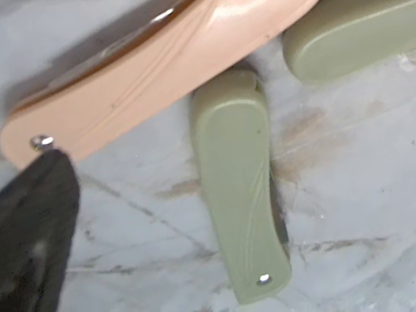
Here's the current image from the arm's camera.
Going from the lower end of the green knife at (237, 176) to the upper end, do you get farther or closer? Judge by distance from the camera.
Closer
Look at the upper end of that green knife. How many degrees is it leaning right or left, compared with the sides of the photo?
11 degrees left
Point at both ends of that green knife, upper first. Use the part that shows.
(216, 72) and (262, 299)
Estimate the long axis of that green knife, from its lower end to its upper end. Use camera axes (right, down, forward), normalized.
(-0.19, -0.57, -0.80)
